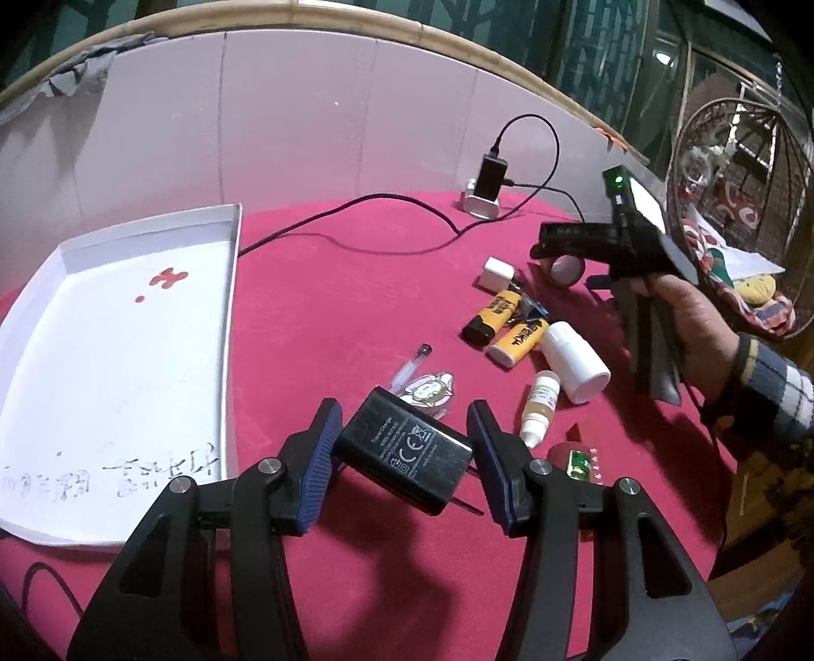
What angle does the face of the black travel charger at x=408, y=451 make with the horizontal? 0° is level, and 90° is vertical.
15 degrees

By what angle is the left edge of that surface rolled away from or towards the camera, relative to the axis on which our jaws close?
2 degrees away

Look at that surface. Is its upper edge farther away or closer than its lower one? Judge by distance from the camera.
farther away

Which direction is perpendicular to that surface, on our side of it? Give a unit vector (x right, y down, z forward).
[0.00, -0.59, -0.81]

